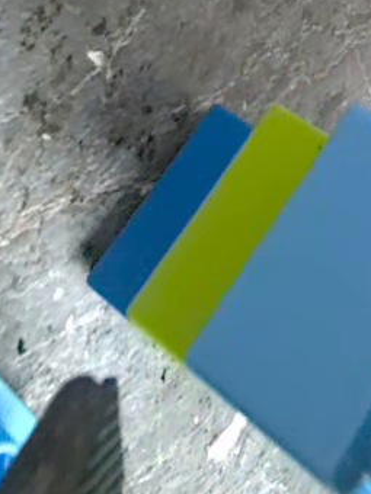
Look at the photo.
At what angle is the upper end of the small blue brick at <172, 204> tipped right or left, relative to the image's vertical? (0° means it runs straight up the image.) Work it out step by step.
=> Ends: upper <236, 113>; lower <104, 300>
Result: Right by 35 degrees
